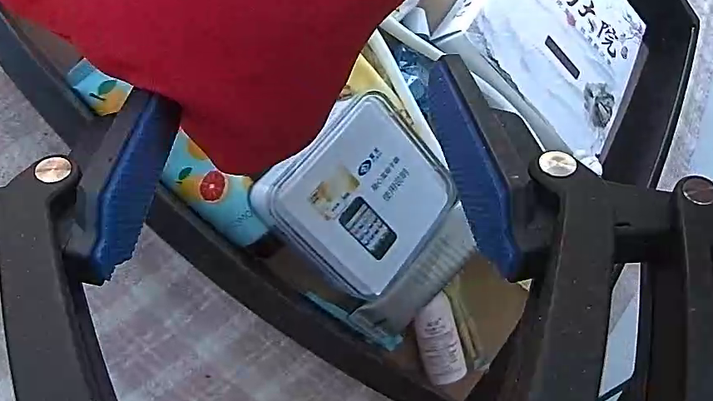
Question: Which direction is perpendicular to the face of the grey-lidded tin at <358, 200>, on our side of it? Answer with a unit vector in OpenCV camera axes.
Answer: x=0.50, y=0.05, z=-0.86

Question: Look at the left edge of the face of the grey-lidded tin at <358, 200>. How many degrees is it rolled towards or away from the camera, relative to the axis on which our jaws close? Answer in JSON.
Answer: {"direction": "towards", "degrees": 24}

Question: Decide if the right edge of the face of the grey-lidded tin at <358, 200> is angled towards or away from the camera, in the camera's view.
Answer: Away.

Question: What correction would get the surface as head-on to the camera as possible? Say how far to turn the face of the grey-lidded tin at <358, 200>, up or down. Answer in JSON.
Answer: {"turn": "up", "degrees": 3}

